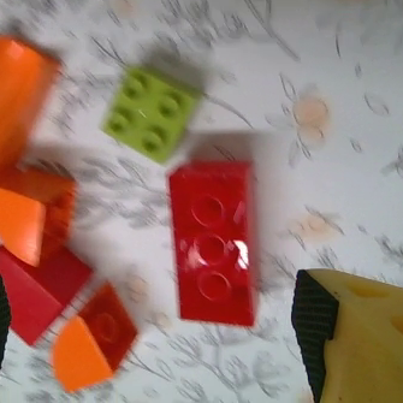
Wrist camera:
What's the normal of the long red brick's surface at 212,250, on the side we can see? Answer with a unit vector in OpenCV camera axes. x=-0.25, y=0.32, z=-0.92
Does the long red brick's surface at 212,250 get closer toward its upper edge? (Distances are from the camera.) yes
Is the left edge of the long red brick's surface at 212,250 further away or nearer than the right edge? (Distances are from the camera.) further away
